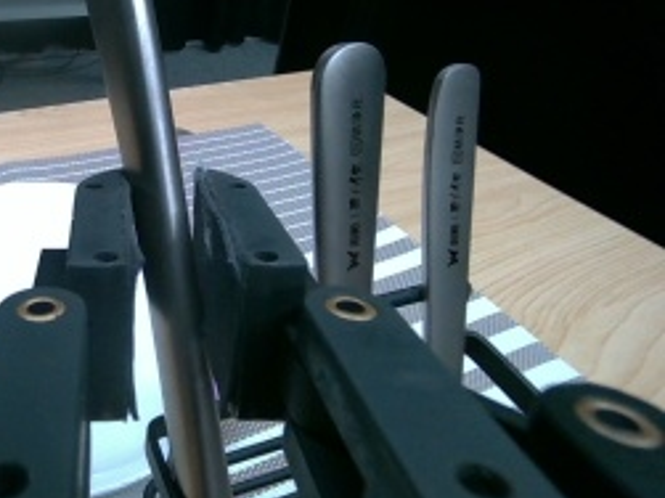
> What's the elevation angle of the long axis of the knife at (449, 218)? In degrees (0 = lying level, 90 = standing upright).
67°
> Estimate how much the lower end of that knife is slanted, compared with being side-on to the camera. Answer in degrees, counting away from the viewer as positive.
19
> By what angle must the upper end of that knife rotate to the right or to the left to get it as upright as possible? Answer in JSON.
{"turn": "right", "degrees": 21}
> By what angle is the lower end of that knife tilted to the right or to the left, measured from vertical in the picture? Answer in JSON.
{"direction": "left", "degrees": 2}
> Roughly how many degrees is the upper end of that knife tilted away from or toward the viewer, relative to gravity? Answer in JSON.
{"direction": "away", "degrees": 10}
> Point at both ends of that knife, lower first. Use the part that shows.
(443, 372) and (454, 65)
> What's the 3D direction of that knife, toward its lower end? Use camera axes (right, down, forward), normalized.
[0.00, 0.94, 0.35]
